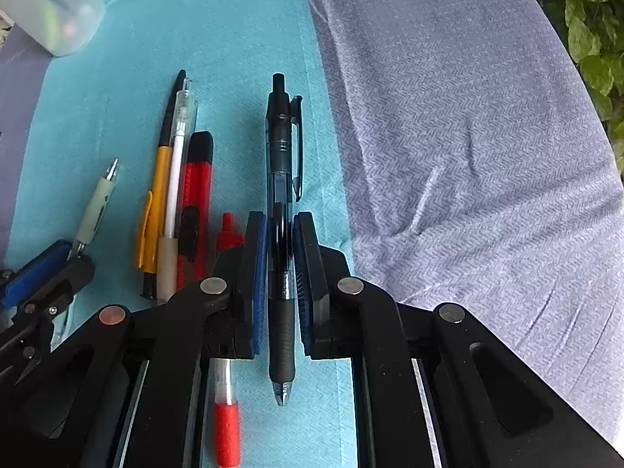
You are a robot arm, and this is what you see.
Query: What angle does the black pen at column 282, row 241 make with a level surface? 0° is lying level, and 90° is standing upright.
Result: 3°
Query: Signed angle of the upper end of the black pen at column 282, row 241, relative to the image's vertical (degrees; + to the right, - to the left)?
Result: 1
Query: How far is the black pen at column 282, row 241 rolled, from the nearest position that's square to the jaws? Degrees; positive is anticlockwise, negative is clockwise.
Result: -1
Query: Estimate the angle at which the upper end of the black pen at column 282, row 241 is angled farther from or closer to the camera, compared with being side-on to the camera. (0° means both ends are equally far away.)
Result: 5° farther
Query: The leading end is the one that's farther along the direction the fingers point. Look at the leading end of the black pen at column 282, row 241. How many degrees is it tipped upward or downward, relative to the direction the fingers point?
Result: 54° up
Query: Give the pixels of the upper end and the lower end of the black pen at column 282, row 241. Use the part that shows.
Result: column 285, row 74 and column 278, row 405
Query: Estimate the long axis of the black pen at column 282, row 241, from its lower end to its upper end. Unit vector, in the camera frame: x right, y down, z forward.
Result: x=0.00, y=-1.00, z=0.08
